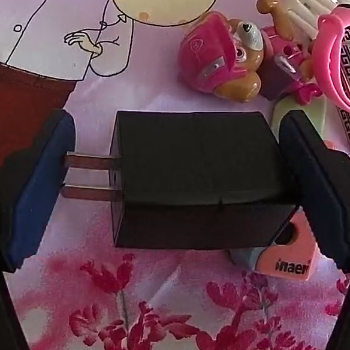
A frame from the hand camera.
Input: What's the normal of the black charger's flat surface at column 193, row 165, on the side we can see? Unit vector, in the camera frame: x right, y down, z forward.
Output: [0.07, -0.47, -0.88]
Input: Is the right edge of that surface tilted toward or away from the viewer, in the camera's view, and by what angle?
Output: 7 degrees away
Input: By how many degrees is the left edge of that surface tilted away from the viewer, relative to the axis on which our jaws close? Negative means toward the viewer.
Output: -3
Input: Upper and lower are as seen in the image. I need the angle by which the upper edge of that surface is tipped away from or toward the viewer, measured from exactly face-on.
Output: 30 degrees away
